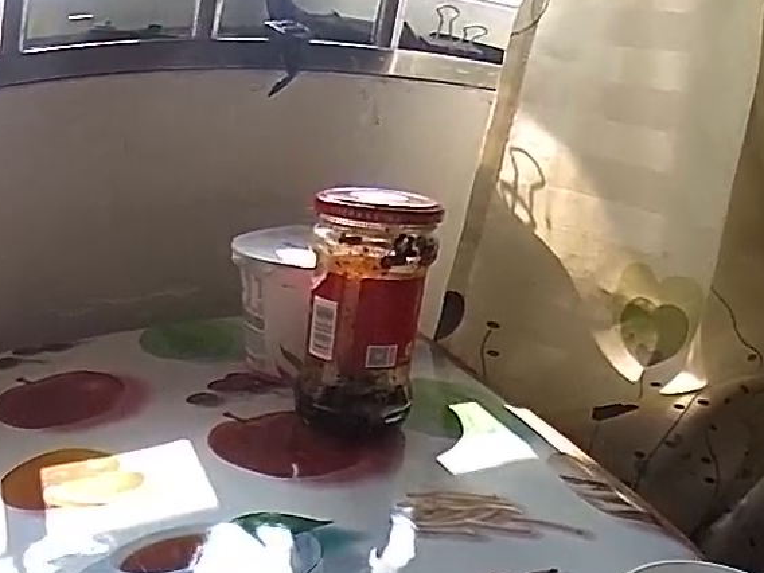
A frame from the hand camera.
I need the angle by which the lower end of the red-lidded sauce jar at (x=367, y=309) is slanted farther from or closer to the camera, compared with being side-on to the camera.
16 degrees farther.
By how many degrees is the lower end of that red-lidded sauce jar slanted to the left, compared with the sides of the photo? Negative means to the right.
8
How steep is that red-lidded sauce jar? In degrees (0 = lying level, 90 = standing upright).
88 degrees.
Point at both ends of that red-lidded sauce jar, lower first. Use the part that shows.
(x=351, y=432) and (x=386, y=188)
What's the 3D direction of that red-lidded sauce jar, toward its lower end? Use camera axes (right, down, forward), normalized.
[-0.13, 0.96, 0.24]
